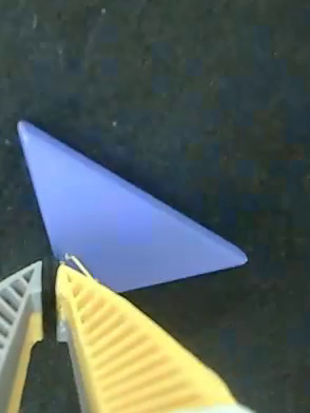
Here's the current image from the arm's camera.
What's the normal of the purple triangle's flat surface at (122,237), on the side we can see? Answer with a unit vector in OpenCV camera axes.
(0.05, 0.43, -0.90)
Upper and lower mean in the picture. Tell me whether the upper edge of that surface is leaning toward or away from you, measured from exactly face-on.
toward
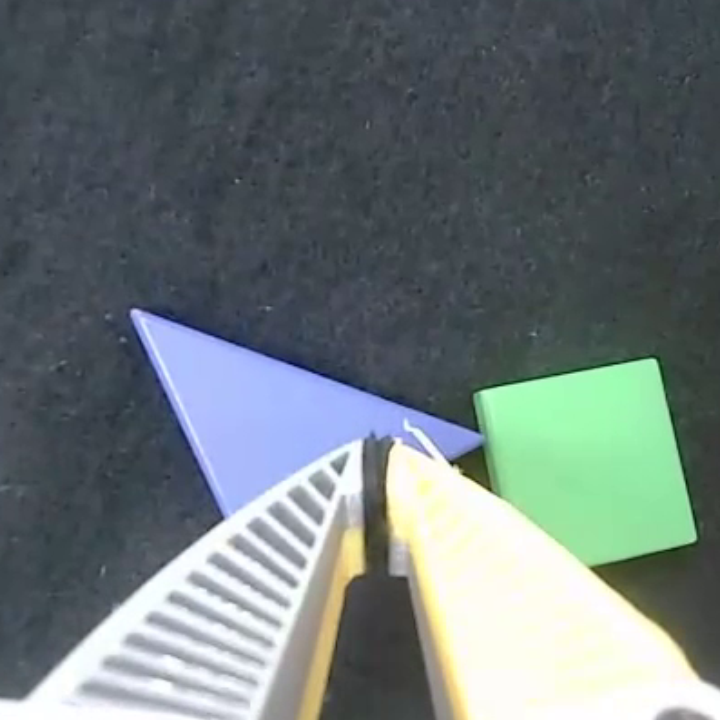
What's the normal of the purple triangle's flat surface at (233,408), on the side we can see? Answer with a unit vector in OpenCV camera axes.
(0.03, -0.16, -0.99)
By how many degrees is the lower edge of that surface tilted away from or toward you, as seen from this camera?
6° toward
